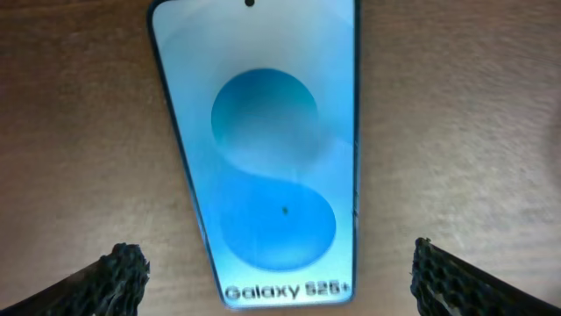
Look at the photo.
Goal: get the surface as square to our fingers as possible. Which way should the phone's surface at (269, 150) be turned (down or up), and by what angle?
Turn it down by 1 degree

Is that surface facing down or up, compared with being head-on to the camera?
Down

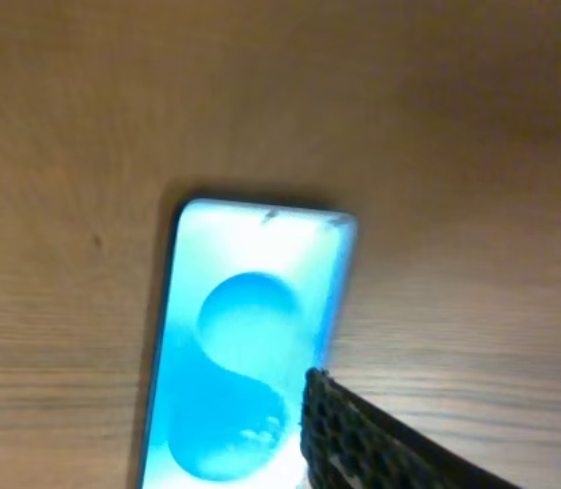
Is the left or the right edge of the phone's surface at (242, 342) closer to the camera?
The left edge

